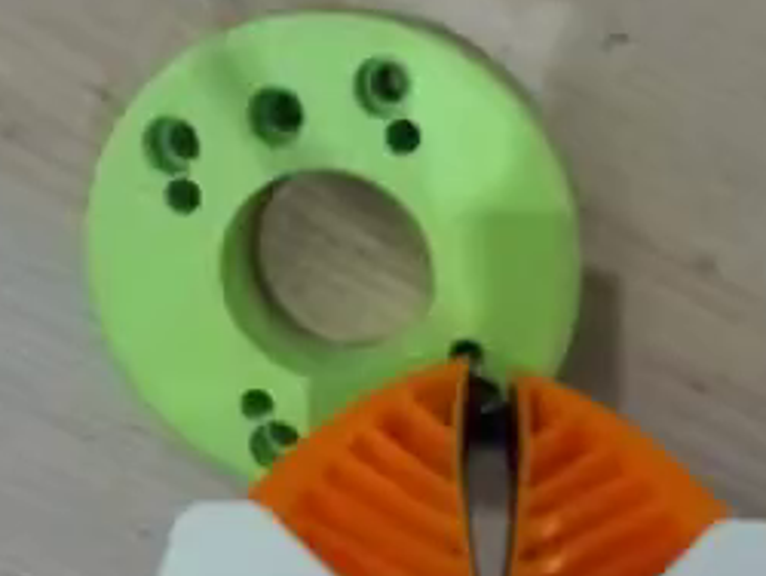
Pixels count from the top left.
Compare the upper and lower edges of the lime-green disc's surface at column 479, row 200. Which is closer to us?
upper
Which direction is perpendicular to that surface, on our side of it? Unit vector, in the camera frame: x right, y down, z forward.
x=-0.14, y=0.24, z=-0.96
